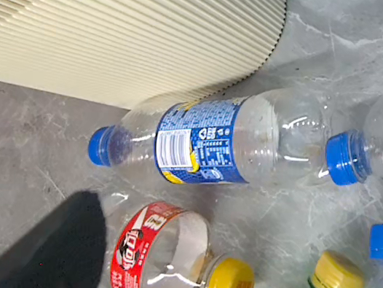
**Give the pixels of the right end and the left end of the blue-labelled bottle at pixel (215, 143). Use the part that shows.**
(328, 142) and (88, 144)

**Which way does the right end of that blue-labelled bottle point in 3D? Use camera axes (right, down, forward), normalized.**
x=0.72, y=0.03, z=-0.69

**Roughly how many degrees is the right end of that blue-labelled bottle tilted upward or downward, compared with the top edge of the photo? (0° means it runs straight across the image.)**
Up by 1 deg.

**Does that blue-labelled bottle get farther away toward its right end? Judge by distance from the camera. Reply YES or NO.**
NO

